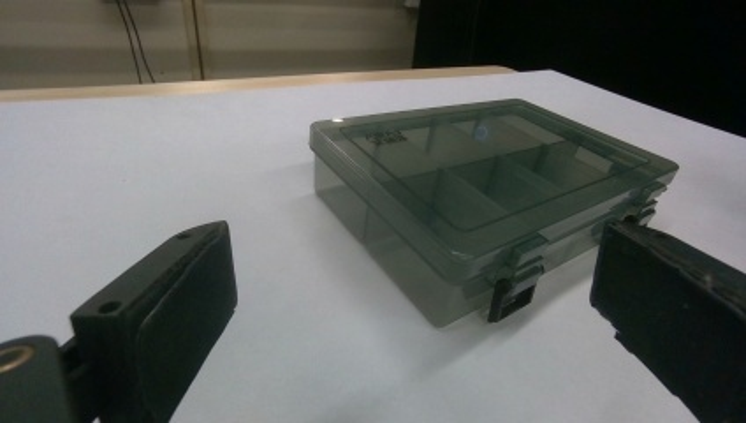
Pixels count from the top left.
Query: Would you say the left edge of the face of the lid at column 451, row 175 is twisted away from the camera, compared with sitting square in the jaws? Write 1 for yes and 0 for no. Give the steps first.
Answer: Normal (right, down, forward): [0.15, -0.83, -0.53]
Line between the fingertips: [1.00, 0.00, 0.00]
Result: 0
